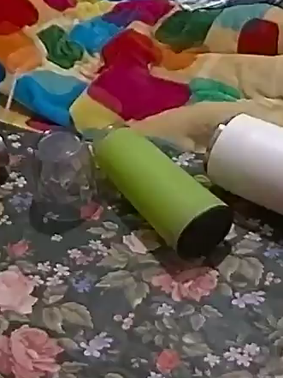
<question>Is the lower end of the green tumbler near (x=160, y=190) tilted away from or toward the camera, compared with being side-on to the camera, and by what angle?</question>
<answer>Toward by 37°.</answer>
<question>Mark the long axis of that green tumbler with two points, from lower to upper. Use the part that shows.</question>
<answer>(x=216, y=246) and (x=106, y=133)</answer>
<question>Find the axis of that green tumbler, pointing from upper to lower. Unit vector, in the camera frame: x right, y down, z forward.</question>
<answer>[0.52, 0.60, -0.61]</answer>
